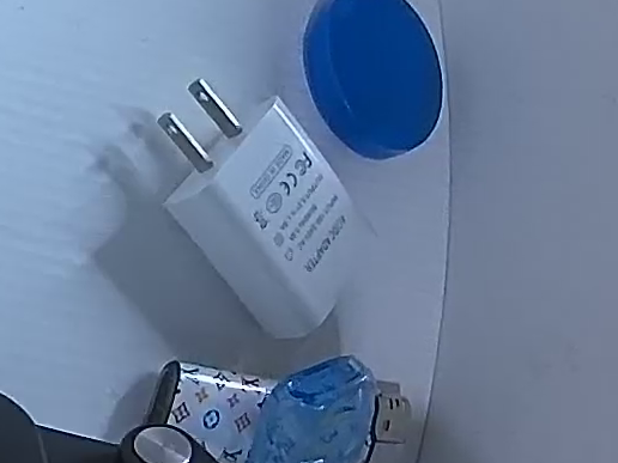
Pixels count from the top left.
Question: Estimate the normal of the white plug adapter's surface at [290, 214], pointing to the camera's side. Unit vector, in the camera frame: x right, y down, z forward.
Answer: x=0.59, y=-0.11, z=-0.80

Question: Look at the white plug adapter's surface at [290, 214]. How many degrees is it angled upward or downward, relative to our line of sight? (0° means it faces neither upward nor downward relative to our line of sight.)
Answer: 9° upward.

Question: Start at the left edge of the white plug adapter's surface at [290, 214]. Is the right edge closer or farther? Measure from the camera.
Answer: Farther.

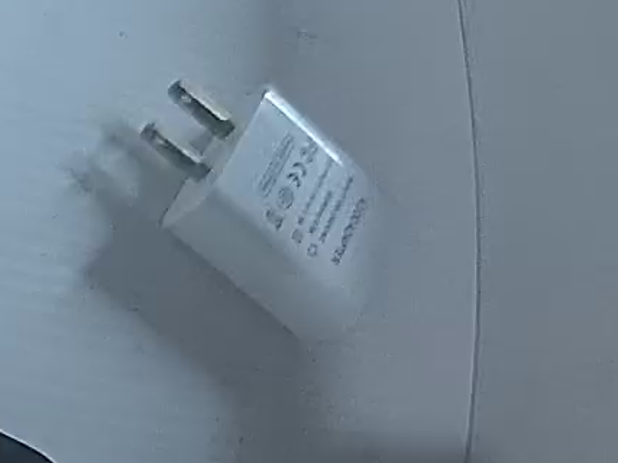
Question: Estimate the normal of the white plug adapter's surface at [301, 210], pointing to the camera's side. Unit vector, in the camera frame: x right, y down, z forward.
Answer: x=0.58, y=-0.24, z=-0.78

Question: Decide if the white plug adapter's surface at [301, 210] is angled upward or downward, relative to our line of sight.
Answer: Upward.

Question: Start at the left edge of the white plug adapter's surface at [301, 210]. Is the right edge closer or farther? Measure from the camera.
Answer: Farther.

